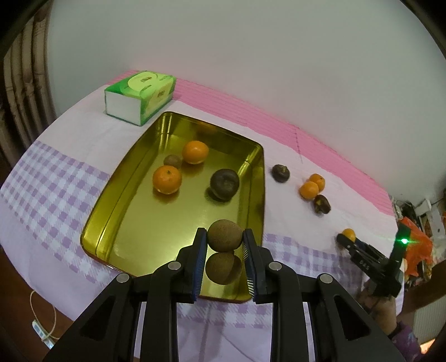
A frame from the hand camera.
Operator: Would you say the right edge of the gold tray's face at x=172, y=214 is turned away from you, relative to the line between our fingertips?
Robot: yes
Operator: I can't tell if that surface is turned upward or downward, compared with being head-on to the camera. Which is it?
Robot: upward
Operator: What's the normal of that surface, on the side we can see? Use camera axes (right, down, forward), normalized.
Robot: x=0.33, y=-0.56, z=-0.76
